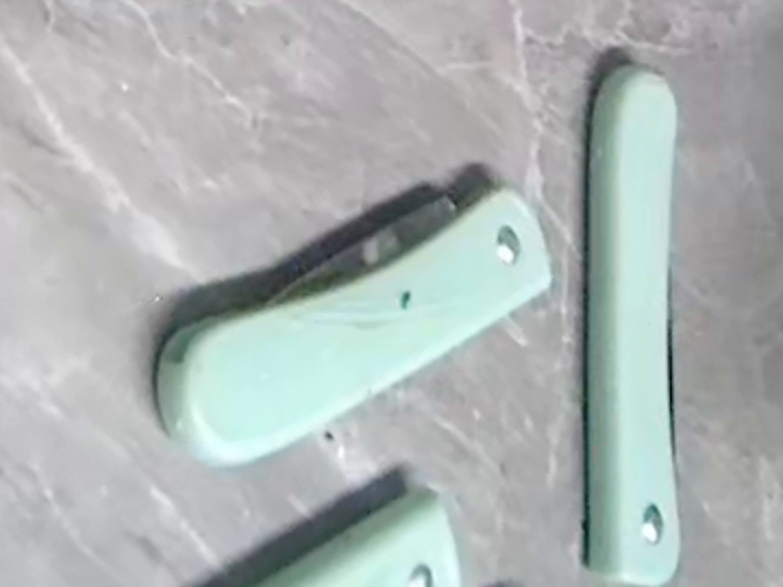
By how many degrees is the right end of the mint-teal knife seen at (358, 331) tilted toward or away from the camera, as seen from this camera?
away by 40°

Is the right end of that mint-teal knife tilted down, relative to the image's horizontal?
no

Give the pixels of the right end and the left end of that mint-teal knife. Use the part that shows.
(541, 229) and (168, 436)

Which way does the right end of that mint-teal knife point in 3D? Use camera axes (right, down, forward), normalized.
x=0.69, y=-0.33, z=0.65

